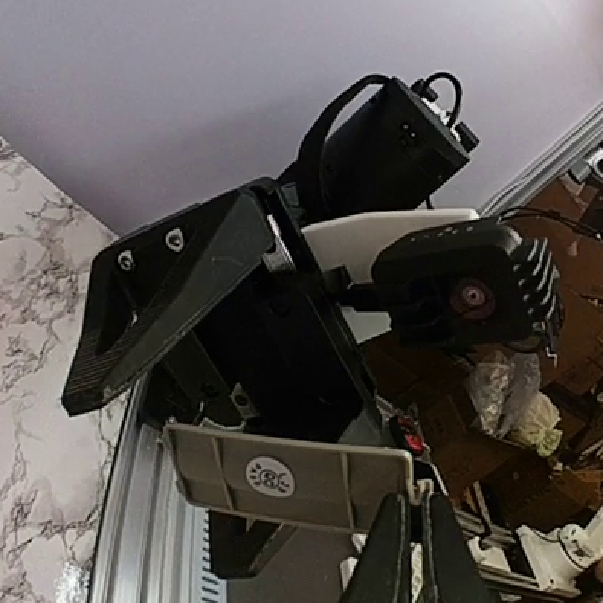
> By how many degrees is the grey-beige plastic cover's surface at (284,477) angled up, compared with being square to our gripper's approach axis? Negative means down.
11
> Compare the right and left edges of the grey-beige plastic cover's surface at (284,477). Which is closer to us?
The right edge
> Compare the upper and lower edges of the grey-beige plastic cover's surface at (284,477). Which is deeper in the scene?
The lower edge
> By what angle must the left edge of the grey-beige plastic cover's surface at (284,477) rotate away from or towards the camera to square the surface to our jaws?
Turn it 6° towards the camera
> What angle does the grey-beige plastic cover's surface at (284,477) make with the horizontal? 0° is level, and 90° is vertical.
87°
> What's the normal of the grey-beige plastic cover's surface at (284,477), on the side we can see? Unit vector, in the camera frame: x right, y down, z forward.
[-0.31, 0.32, -0.90]
